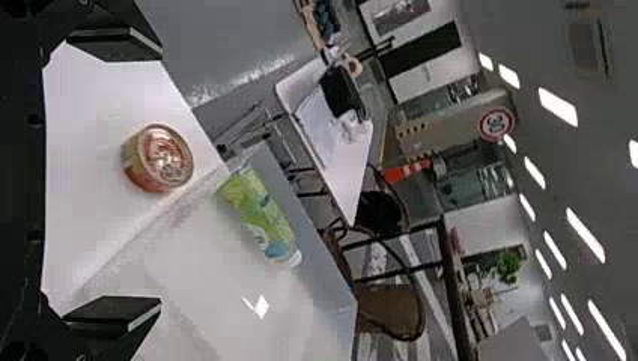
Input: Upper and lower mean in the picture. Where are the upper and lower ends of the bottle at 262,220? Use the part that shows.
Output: 231,173 and 293,267
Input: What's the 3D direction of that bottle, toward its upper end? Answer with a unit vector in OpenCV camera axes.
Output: (-0.42, -0.80, -0.43)
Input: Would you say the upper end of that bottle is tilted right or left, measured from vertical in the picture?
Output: Left
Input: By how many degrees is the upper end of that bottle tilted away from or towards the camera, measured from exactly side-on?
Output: 28° towards the camera
